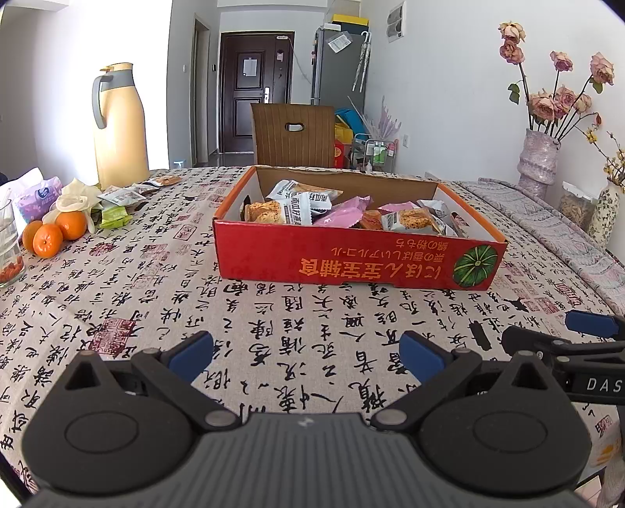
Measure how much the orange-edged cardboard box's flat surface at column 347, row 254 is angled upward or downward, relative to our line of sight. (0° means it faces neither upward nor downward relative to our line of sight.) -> Down by 34 deg.
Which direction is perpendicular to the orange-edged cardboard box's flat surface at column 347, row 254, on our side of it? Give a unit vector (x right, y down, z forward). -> (0.00, 0.56, -0.83)
